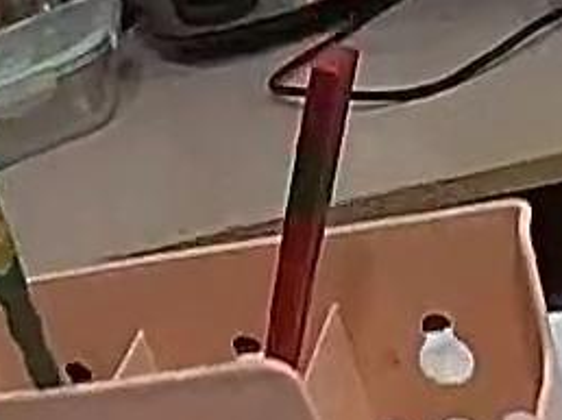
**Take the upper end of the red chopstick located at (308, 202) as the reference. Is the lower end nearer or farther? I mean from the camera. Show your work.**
Ends: lower (279, 364); upper (339, 41)
Axis, upper to lower (right, down, forward): [-0.14, 0.82, 0.56]
Result: farther

